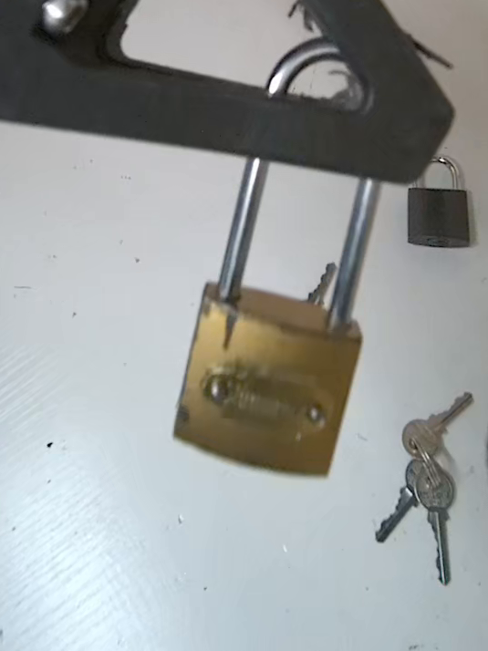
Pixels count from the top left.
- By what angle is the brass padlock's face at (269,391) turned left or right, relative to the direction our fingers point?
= Right by 3 degrees.
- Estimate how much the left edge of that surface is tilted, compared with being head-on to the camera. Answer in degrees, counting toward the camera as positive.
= 7
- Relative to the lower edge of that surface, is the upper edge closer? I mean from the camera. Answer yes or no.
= Yes.
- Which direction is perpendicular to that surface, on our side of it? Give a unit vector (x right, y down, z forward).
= x=0.06, y=0.42, z=-0.90
